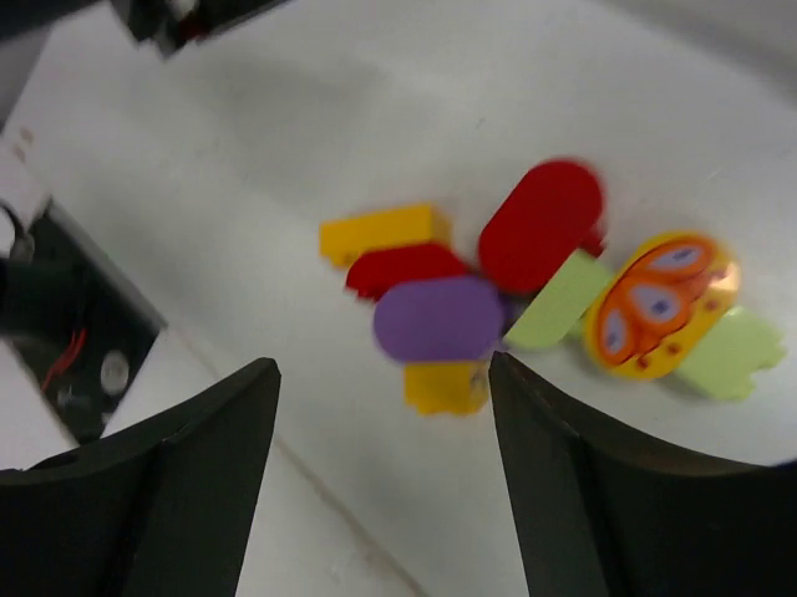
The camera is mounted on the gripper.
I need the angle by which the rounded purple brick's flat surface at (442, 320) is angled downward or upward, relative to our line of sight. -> 6° upward
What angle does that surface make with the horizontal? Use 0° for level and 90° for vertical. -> 1°
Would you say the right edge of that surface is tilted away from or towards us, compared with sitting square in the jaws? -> towards us
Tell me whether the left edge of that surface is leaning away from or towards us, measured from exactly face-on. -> away from us
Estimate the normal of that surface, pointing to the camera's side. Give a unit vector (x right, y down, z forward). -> (-0.44, -0.14, -0.89)
